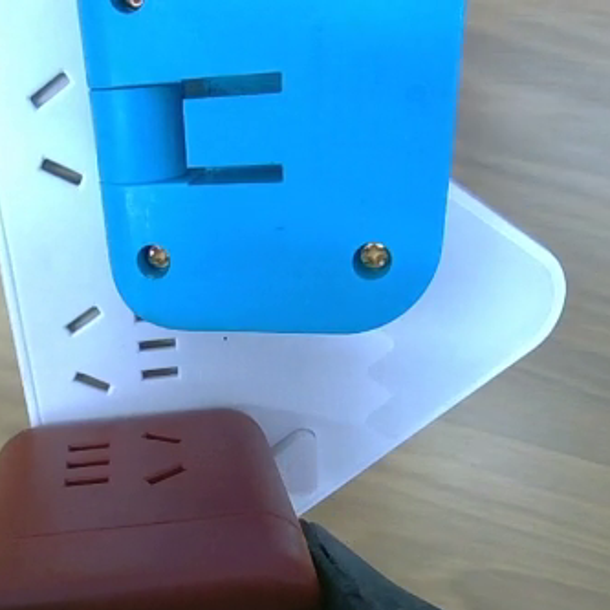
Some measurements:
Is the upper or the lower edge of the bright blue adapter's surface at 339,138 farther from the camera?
the lower edge
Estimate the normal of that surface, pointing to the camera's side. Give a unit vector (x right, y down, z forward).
(-0.15, 0.42, -0.89)
